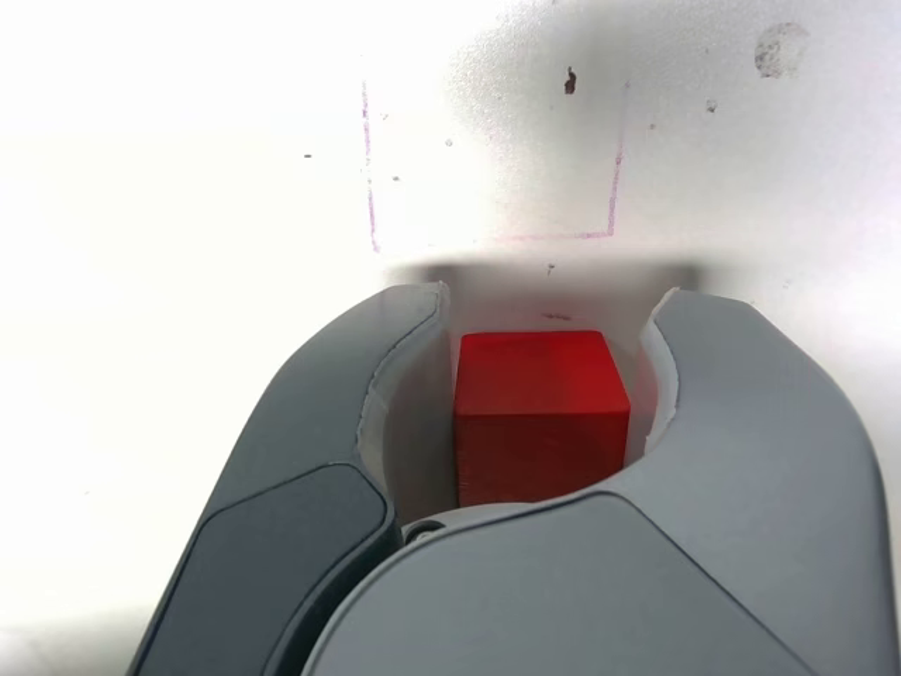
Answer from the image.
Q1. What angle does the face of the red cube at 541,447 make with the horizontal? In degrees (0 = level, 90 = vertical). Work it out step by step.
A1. Normal (right, down, forward): [-0.05, 0.46, -0.89]
Up: [-0.07, 0.49, -0.87]
Result: 2°

